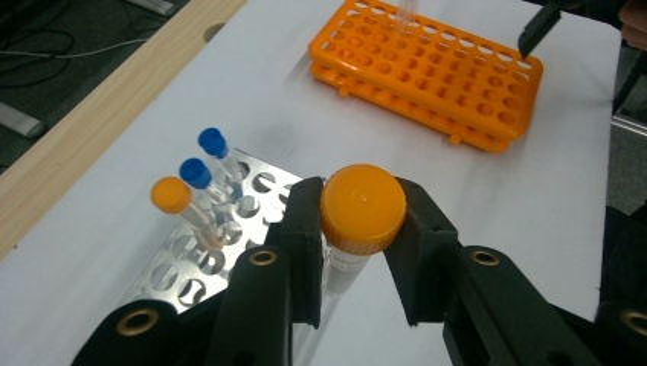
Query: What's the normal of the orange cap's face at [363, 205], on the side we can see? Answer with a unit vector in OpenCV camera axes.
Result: x=-0.02, y=-0.47, z=-0.88
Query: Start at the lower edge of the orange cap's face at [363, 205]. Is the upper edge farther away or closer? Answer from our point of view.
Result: Farther away.
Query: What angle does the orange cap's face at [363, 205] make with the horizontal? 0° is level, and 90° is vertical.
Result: 3 degrees.
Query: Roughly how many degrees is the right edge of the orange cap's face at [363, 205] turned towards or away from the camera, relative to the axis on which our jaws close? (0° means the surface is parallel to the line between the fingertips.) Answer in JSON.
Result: {"direction": "towards", "degrees": 1}
